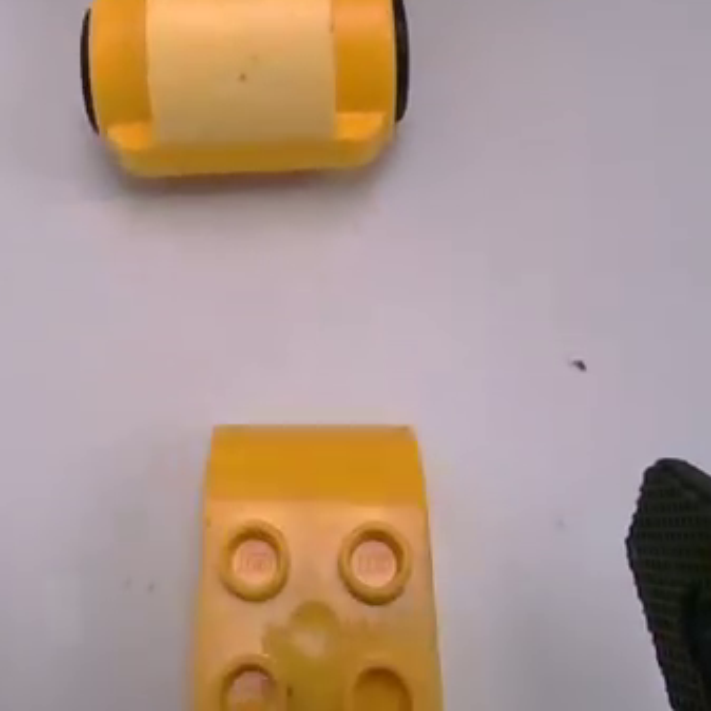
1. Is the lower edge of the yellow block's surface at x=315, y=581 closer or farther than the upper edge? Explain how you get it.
Normal (right, down, forward): (0.01, -0.38, -0.92)
Result: Closer.
